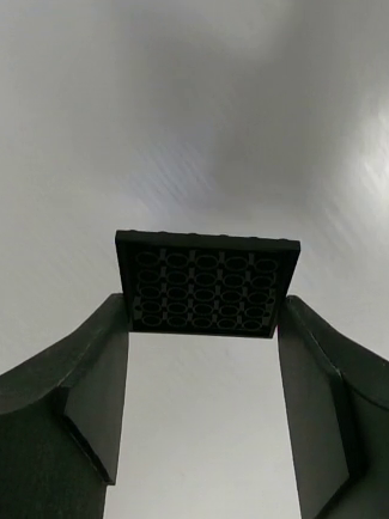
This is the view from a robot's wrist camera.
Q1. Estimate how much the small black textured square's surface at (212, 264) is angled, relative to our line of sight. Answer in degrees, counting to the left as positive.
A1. 1

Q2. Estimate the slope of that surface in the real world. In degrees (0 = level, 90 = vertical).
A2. 22 degrees

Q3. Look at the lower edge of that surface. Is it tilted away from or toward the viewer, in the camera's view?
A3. away from the viewer

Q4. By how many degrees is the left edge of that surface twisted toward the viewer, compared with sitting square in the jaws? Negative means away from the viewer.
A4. -1

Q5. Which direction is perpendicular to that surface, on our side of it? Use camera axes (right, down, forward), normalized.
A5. [-0.04, 0.76, -0.65]

